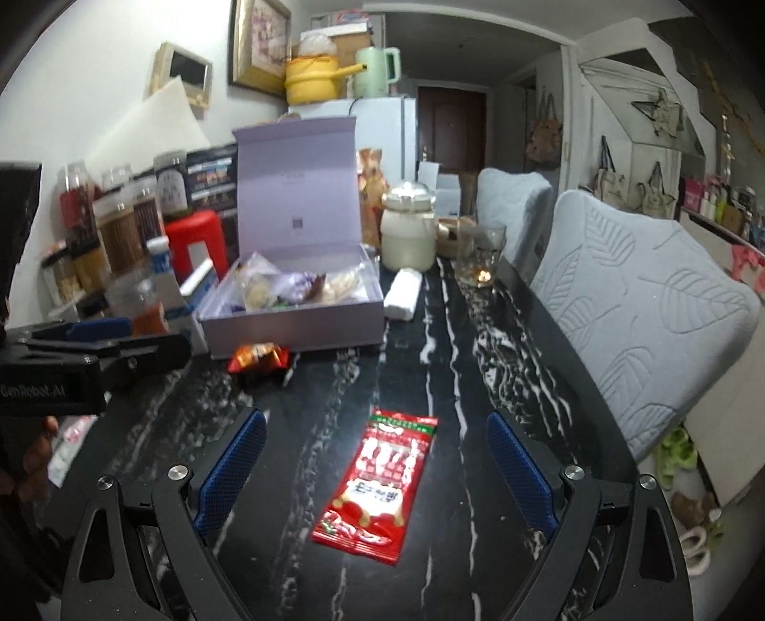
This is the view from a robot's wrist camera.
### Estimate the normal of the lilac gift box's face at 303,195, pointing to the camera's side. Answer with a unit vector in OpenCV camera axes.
[0.17, 0.14, -0.98]

